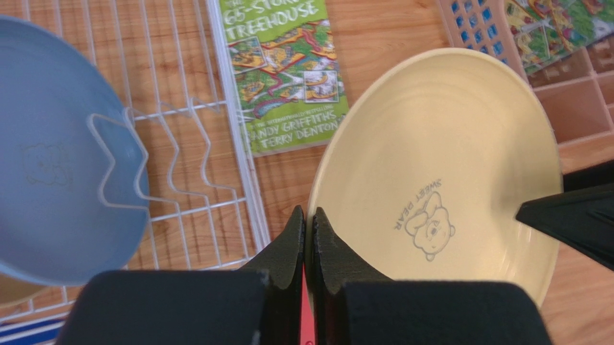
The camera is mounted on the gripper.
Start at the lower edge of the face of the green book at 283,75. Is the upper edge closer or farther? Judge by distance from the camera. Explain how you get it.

Normal (right, down, forward): [0.08, -0.14, -0.99]
Result: Farther

